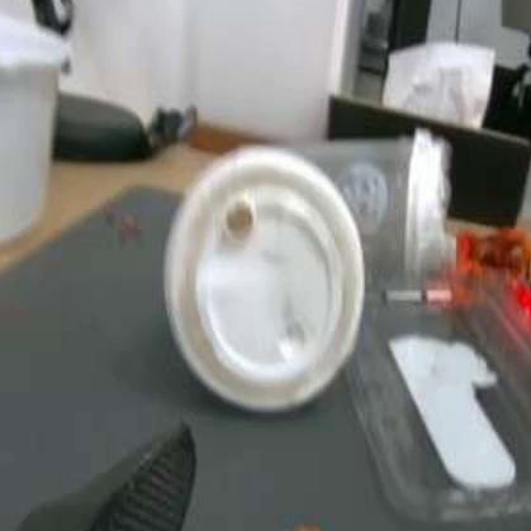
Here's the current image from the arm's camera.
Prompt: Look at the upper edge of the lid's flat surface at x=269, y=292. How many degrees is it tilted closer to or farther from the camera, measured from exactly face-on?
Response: Closer to the camera by 7 degrees.

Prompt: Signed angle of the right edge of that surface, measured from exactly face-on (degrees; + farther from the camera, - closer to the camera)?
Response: 4

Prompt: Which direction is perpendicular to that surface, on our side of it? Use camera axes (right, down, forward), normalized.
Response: [0.07, 0.09, -0.99]

